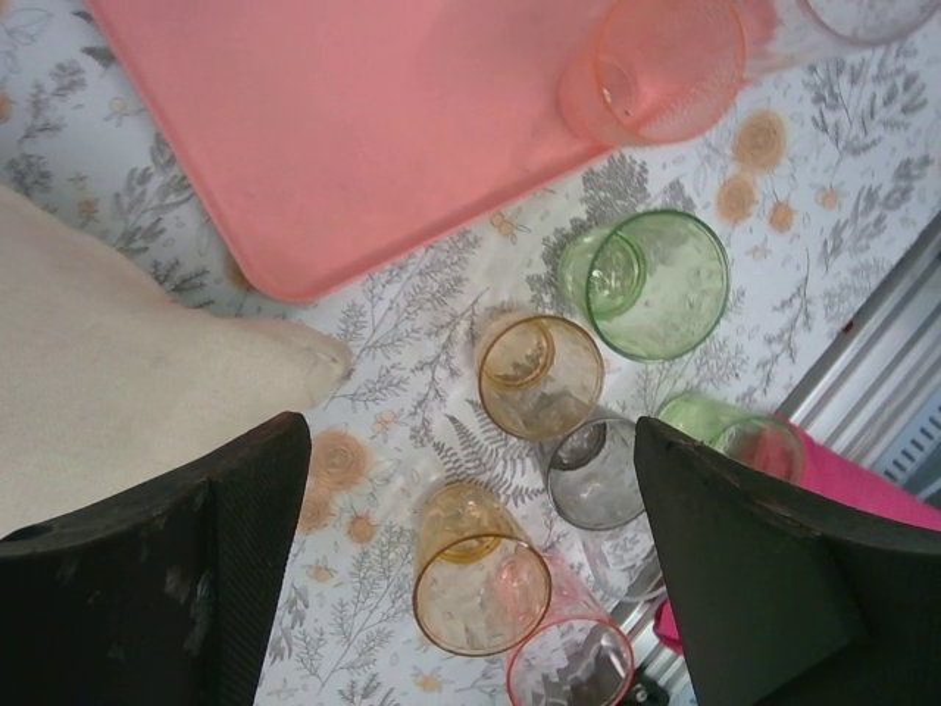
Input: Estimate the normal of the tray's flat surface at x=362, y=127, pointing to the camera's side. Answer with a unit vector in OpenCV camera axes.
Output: (0.15, 0.22, -0.96)
